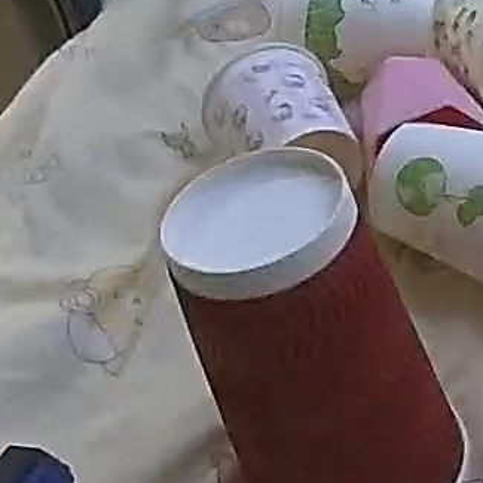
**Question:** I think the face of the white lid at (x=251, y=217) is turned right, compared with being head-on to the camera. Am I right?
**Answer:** No.

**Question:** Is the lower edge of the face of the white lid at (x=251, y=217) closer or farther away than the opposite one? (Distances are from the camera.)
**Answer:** Closer.

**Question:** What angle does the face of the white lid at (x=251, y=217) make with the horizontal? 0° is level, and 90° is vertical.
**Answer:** 2°.

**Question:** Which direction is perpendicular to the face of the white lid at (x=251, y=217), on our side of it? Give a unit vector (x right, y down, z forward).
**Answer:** (-0.26, -0.74, -0.61)

